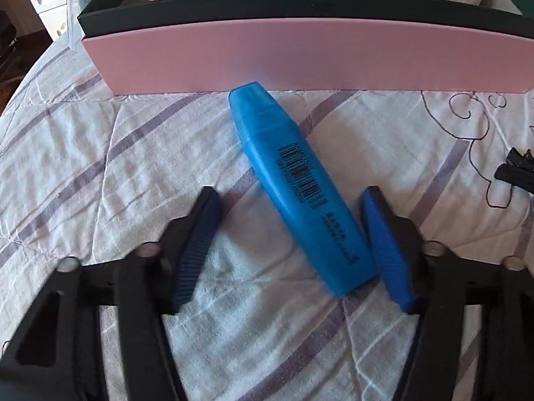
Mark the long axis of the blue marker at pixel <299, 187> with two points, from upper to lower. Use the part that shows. <241, 85> and <359, 286>
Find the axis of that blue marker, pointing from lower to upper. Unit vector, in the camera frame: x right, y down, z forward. (-0.45, -0.86, 0.26)
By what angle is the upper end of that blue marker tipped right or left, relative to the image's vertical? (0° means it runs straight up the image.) 30 degrees left
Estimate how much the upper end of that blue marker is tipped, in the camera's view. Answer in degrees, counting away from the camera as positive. 17
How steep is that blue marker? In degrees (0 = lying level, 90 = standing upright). 6 degrees
